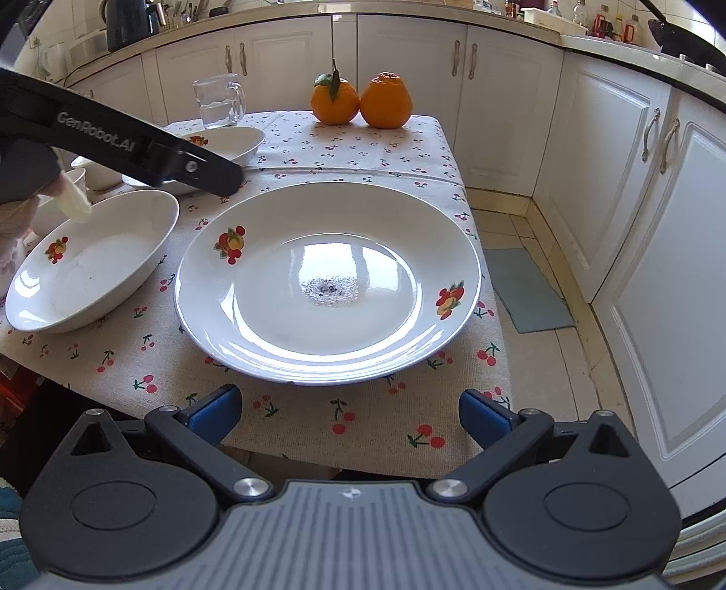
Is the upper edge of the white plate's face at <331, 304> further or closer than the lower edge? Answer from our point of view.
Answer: further
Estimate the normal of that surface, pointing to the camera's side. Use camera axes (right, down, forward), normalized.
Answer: x=0.00, y=-0.70, z=-0.71
